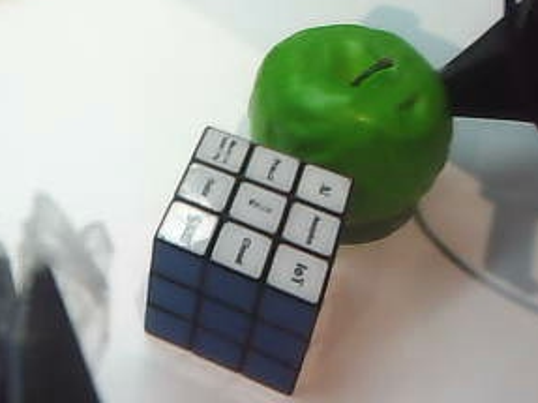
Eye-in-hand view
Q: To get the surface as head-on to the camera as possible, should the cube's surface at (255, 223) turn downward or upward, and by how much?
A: turn it downward by 37°
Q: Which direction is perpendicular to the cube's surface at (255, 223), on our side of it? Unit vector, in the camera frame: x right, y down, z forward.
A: [0.16, -0.61, -0.78]
